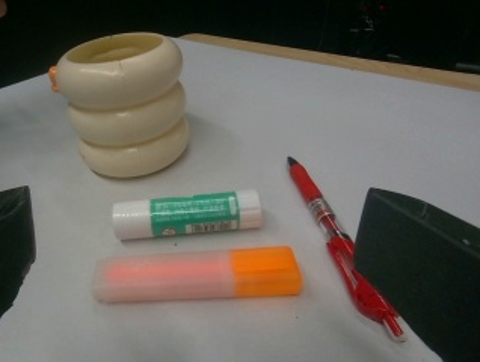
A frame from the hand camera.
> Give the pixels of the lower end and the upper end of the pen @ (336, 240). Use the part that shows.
(392, 343) and (290, 156)
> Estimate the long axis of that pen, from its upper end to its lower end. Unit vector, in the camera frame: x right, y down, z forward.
x=0.18, y=0.62, z=-0.77
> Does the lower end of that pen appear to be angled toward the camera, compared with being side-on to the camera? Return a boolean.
True
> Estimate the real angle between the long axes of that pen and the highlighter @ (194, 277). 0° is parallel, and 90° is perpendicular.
88 deg.
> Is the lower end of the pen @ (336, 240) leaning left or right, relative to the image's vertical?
Right.
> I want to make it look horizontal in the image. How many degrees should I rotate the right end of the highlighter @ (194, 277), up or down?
Turn it 3 deg down.
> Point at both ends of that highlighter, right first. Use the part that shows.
(300, 271) and (92, 283)
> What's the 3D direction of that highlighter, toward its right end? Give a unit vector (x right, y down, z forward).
x=0.99, y=-0.09, z=0.12
